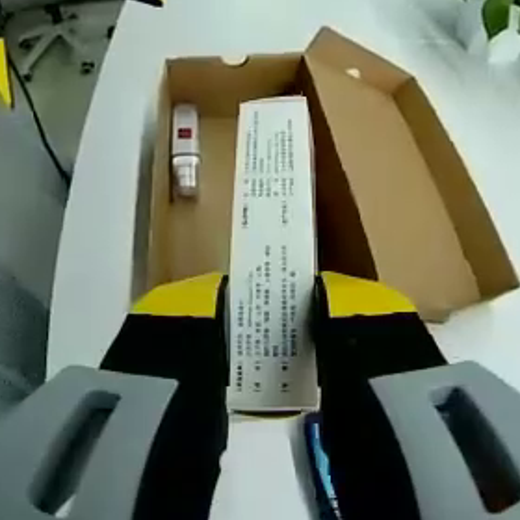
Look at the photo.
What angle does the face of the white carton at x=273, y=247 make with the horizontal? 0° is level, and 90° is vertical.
11 degrees.
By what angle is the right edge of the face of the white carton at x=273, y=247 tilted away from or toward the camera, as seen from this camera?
3 degrees toward.
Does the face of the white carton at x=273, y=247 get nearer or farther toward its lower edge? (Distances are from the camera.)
Nearer.
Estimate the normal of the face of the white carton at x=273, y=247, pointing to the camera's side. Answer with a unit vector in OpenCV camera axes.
[-0.08, -0.29, -0.95]
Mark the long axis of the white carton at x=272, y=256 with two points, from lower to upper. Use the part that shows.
x=269, y=412 and x=275, y=97
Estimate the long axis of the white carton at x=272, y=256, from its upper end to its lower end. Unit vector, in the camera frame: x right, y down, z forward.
[-0.03, 0.96, -0.29]
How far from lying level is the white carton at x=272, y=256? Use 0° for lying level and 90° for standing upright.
8 degrees.
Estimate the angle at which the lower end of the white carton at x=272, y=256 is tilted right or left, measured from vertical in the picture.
1 degree left.
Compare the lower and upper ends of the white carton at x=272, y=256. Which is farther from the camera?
Upper.
